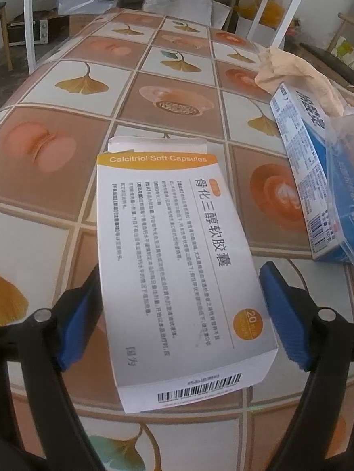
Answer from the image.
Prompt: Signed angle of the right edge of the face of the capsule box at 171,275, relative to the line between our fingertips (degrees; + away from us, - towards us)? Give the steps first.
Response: Normal (right, down, forward): x=0.16, y=-0.49, z=-0.86
Line between the fingertips: x=1.00, y=0.01, z=-0.02
Result: 10

